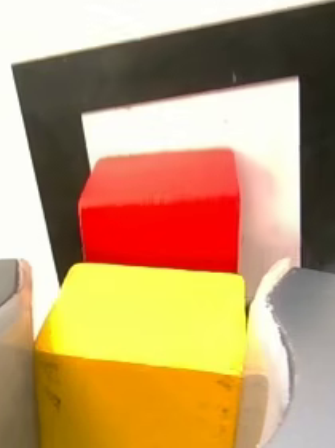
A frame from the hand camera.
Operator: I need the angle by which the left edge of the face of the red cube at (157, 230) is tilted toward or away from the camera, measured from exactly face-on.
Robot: 4° away from the camera
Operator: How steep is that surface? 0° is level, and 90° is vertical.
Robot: 2°
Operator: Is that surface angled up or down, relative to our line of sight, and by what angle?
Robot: 23° down
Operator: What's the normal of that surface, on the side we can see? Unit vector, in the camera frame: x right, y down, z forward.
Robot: [-0.06, 0.38, -0.92]
